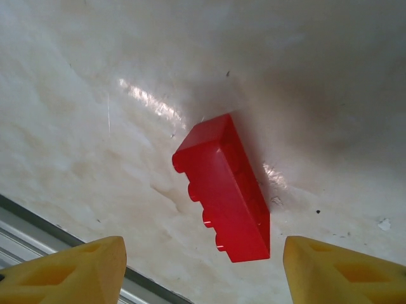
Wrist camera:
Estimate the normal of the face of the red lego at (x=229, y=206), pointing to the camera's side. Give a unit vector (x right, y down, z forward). (-0.22, 0.45, -0.87)
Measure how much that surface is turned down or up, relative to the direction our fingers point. Down by 2°
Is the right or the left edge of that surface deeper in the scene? The left edge
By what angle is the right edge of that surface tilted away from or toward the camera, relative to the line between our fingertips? Toward the camera by 13°
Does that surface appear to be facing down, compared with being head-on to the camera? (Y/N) Y
